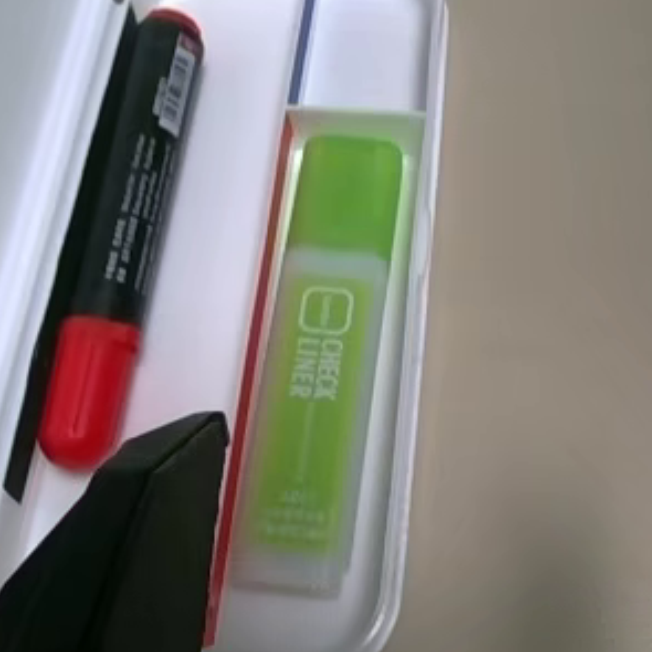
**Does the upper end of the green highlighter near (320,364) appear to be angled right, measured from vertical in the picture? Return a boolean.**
true

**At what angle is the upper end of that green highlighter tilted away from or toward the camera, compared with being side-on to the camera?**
24° away from the camera

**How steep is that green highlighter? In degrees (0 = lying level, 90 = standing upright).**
0°

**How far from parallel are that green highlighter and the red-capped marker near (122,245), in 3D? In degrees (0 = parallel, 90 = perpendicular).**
1°

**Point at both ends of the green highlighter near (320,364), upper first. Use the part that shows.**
(356,135) and (285,591)

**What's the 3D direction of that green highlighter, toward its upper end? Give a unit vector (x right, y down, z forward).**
[0.14, -0.89, 0.43]

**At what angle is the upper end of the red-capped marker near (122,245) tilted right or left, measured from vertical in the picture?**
13° right

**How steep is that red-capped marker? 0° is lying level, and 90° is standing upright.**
1°

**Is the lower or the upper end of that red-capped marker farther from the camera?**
the upper end

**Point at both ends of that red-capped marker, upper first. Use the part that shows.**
(177,12) and (71,467)

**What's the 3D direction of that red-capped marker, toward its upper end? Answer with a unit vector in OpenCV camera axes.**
[0.12, -0.90, 0.42]

